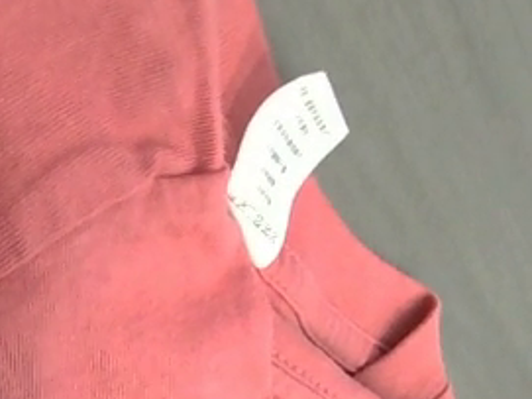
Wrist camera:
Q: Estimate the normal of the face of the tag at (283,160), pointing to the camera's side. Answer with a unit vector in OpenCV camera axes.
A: (0.79, 0.11, -0.60)
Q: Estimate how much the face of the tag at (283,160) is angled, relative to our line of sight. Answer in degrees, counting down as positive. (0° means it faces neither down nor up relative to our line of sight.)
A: 8
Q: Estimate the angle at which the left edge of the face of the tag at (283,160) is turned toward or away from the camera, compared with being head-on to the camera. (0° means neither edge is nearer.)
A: 53° toward
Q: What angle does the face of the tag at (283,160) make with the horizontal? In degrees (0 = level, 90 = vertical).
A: 4°
